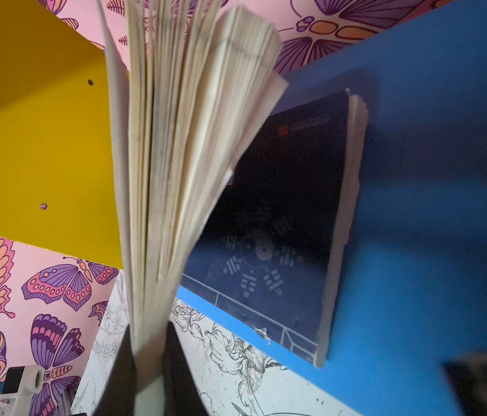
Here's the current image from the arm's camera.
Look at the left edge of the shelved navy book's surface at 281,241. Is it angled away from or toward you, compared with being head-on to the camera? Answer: Away.
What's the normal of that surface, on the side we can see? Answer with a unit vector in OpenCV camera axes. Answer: x=-0.62, y=-0.19, z=-0.76
